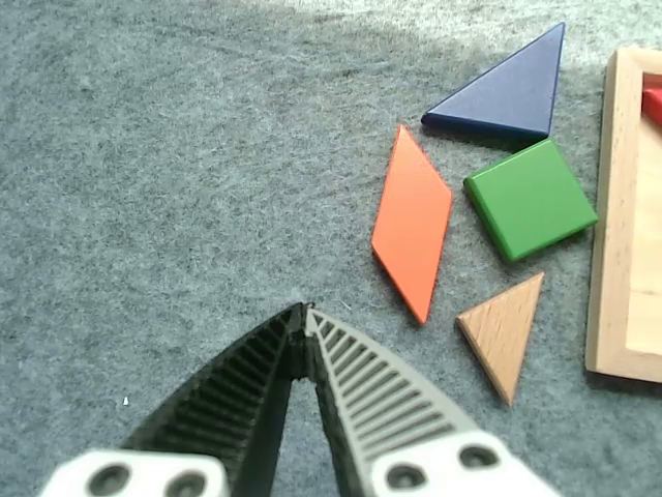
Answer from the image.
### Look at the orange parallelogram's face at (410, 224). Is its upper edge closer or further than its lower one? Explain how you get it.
Normal (right, down, forward): [-0.09, -0.15, -0.98]
Result: further

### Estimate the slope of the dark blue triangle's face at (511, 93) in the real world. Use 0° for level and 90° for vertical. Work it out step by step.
Normal (right, down, forward): [-0.07, -0.15, -0.99]
Up: [-0.07, -0.16, -0.98]
Result: 0 deg

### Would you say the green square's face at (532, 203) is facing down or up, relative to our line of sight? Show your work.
Normal (right, down, forward): [-0.07, -0.15, -0.99]
Result: up

